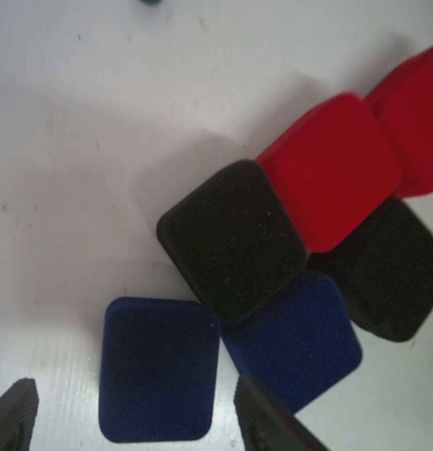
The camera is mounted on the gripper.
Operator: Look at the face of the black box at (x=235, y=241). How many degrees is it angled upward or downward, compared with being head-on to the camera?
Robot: down by 4 degrees
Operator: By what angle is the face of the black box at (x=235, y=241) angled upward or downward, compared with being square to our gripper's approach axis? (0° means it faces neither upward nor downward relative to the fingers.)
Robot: up by 24 degrees
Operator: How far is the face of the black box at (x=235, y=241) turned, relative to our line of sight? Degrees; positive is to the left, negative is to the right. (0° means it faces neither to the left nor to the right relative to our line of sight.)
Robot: -32
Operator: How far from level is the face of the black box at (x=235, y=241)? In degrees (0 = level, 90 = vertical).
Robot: 1 degree
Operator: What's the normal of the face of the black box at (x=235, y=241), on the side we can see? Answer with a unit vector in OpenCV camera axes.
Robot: (0.48, 0.01, -0.88)
